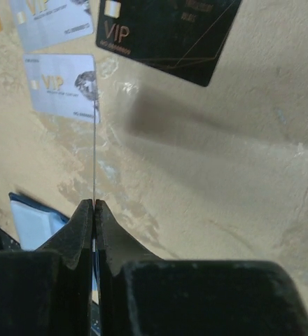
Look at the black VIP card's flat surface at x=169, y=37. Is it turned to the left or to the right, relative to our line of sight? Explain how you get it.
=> Normal (right, down, forward): (-0.48, 0.44, -0.75)
Result: to the left
